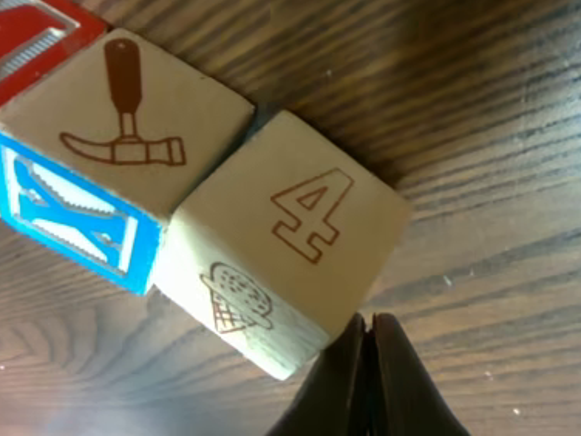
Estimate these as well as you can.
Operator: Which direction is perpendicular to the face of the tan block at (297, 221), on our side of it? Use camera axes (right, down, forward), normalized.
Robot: (0.20, -0.34, -0.92)
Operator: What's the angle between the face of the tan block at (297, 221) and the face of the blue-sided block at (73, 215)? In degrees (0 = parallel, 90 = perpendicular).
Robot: 76°
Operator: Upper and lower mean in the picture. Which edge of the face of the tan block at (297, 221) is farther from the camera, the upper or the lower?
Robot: the upper edge
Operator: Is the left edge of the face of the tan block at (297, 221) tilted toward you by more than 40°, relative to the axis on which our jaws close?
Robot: no
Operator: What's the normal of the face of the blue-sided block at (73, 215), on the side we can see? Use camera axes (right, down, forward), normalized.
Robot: (-0.39, 0.69, -0.61)
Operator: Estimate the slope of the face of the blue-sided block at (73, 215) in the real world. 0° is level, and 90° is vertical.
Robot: 2°
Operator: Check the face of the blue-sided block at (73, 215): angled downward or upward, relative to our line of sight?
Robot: downward
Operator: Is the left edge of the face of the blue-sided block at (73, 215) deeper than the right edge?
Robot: yes
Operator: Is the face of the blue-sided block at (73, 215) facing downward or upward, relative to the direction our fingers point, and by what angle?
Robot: 15° downward
